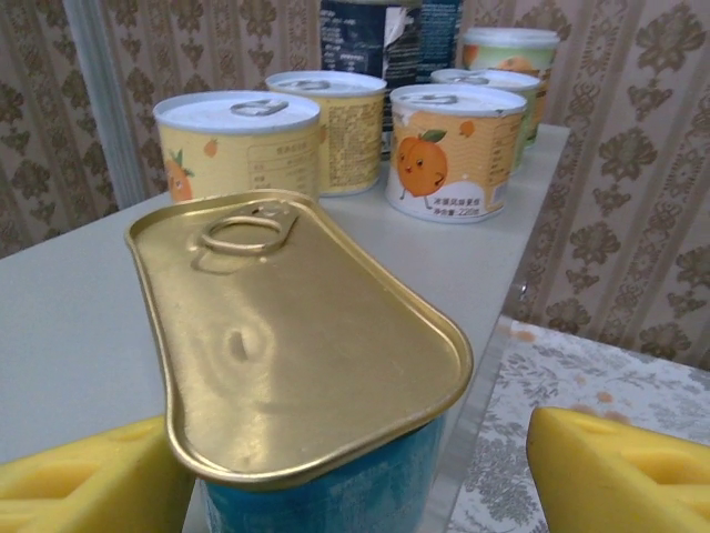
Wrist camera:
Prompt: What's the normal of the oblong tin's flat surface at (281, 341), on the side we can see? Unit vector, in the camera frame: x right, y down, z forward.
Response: (0.03, -0.84, -0.53)

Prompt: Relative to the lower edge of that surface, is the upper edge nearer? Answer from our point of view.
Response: No

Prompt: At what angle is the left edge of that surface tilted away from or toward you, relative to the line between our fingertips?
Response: 2 degrees toward me

